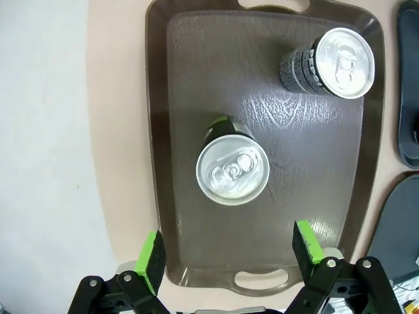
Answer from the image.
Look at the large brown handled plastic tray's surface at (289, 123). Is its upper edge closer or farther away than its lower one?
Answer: closer
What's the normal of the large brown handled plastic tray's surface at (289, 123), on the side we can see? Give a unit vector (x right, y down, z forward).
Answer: x=-0.04, y=0.29, z=-0.96
